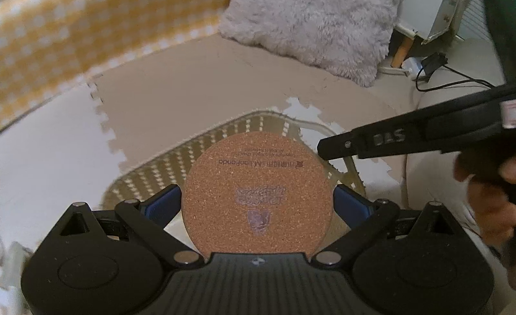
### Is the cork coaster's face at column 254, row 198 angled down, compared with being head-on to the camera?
No

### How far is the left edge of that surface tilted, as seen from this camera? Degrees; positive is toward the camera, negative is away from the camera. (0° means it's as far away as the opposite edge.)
-1

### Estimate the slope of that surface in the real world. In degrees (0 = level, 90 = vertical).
11°

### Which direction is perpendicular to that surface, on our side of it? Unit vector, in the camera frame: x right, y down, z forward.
(0.00, -0.46, -0.89)

